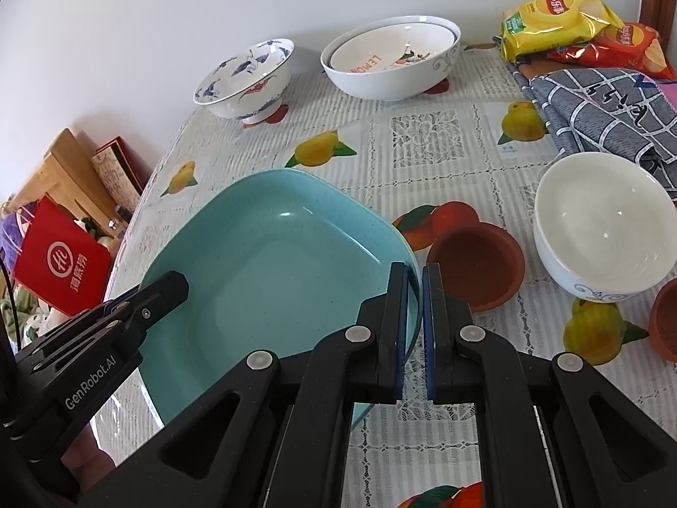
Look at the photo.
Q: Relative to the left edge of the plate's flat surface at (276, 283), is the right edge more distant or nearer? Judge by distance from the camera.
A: nearer
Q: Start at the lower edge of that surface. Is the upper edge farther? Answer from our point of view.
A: yep
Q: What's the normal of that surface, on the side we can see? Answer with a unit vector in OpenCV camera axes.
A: (-0.34, -0.35, -0.88)
